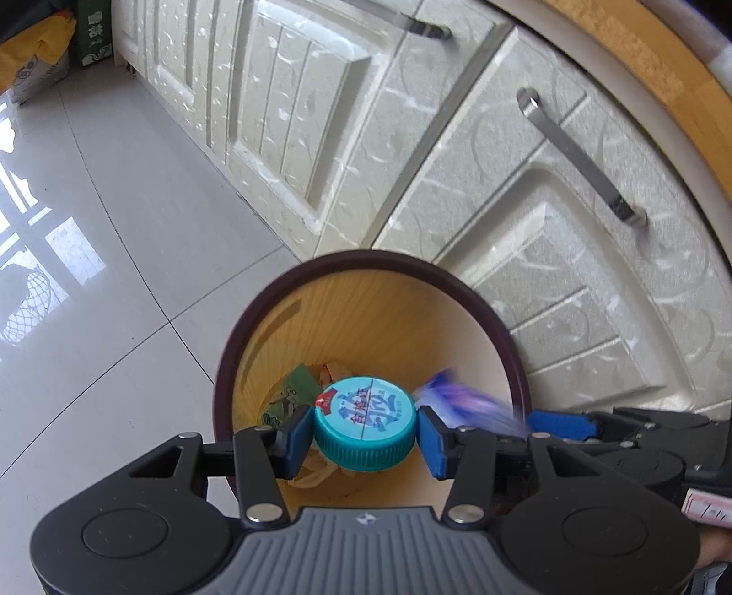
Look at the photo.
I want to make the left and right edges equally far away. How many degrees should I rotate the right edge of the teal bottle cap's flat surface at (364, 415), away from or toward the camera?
turn it 1° toward the camera

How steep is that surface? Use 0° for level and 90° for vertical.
38°

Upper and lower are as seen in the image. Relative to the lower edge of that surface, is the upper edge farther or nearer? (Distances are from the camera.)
farther

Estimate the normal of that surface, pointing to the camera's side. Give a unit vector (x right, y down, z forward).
x=0.01, y=-0.88, z=-0.48

